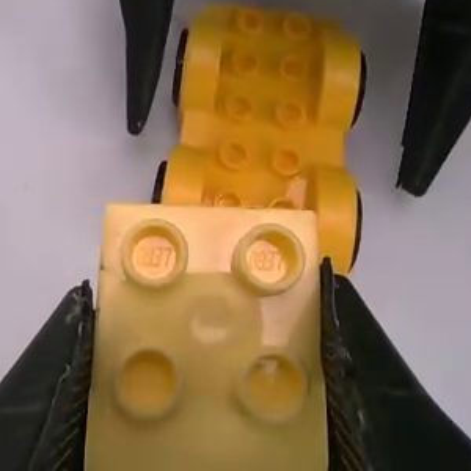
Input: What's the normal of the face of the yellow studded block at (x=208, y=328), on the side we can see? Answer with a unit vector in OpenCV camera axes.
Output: (0.07, -0.10, -0.99)
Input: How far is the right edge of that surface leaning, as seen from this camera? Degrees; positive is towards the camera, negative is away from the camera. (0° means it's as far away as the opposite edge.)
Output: -1
